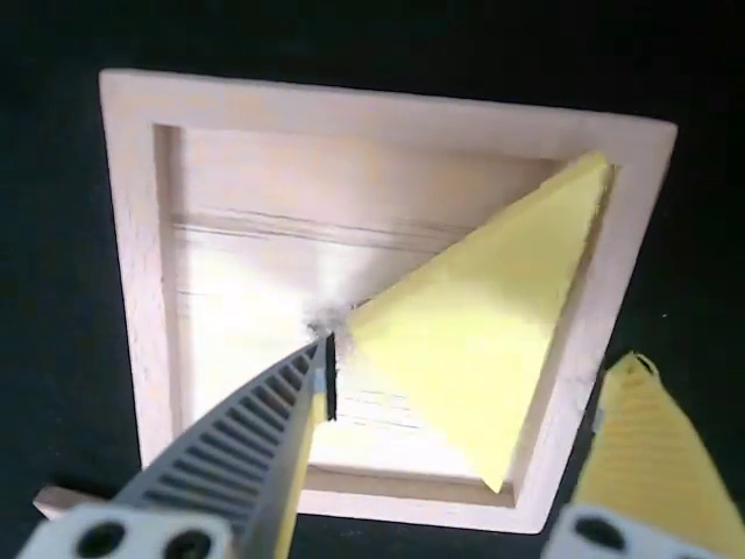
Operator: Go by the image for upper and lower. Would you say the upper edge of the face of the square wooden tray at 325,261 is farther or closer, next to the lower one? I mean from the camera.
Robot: Closer.
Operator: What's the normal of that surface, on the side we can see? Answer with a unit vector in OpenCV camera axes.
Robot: [-0.03, 0.42, -0.91]
